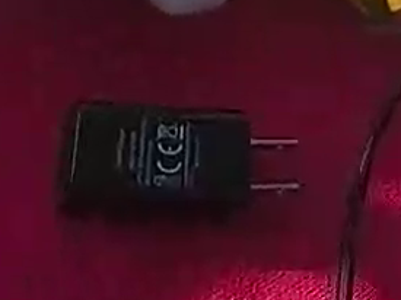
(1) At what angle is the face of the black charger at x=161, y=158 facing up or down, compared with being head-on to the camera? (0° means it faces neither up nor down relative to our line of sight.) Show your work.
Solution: Normal (right, down, forward): (0.27, -0.26, -0.93)
Result: 15 deg up
